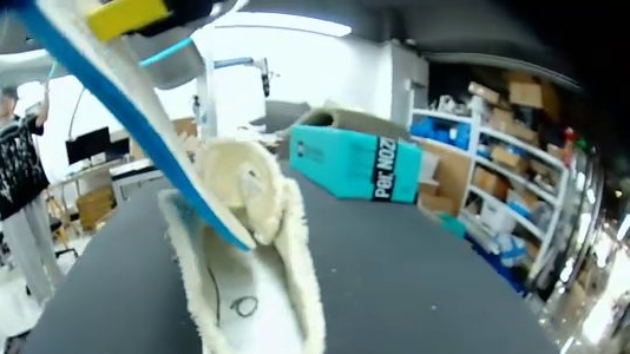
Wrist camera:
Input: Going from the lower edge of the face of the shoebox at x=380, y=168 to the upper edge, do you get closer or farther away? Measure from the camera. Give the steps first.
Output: Normal (right, down, forward): x=0.37, y=0.23, z=-0.90
Result: Closer.
